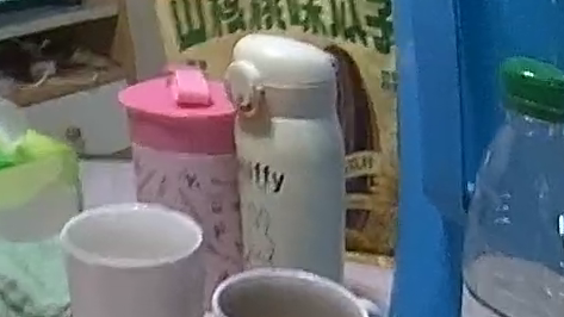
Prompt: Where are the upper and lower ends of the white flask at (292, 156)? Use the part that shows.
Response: (277, 35) and (299, 278)

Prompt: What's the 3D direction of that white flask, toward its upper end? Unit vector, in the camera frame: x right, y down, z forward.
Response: x=-0.02, y=-0.96, z=-0.28

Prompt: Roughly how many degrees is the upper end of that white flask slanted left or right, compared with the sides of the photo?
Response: 5° left

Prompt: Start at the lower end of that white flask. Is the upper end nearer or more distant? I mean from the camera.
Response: nearer

